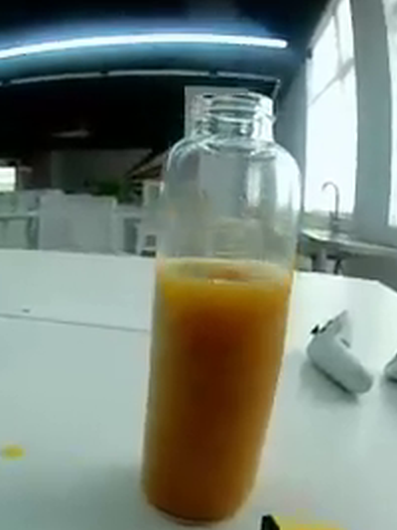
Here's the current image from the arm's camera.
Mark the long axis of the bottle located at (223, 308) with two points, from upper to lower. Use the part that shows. (229, 92) and (197, 522)
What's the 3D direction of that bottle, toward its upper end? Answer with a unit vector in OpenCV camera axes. [0.05, -0.99, -0.11]
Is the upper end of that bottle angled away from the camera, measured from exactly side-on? no
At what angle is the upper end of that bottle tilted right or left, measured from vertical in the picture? 4° right
